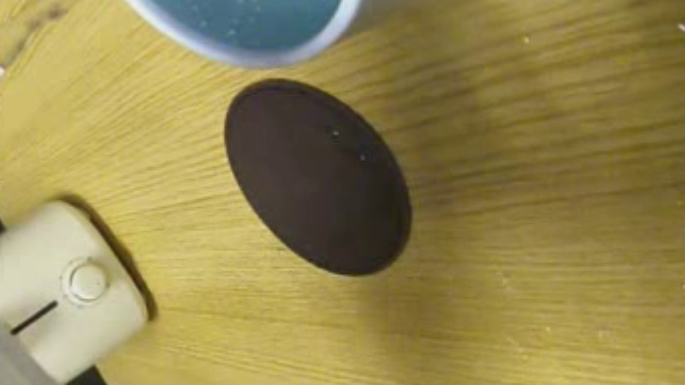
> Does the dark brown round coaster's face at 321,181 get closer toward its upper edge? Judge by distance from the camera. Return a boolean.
true
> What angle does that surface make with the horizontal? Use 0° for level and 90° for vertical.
1°
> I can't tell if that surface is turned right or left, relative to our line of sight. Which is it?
left
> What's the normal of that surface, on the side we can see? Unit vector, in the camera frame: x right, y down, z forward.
[-0.56, 0.46, -0.69]
